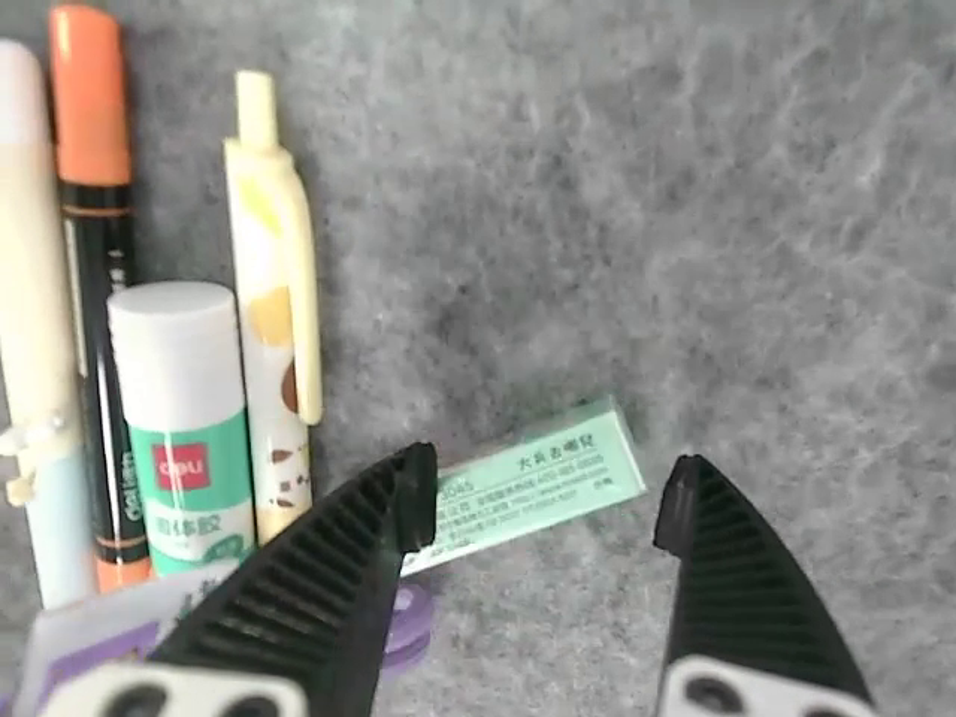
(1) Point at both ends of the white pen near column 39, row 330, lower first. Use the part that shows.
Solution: column 63, row 605 and column 20, row 41
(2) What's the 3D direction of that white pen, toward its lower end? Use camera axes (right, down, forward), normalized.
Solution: [-0.15, 0.92, 0.35]
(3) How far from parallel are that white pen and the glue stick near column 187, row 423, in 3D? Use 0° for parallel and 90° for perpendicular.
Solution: 8°
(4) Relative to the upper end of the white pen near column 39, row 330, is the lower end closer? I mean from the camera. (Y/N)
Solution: N
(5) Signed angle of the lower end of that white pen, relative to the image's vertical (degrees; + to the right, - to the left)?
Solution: 4
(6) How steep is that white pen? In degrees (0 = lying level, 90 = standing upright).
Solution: 1°
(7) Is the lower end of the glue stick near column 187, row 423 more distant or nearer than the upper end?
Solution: more distant
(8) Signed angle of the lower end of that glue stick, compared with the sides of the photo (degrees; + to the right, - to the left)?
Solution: 6
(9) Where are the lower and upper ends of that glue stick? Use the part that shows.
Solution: column 202, row 567 and column 171, row 281
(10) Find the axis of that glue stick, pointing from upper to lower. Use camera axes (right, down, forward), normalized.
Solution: [-0.03, 0.95, 0.30]
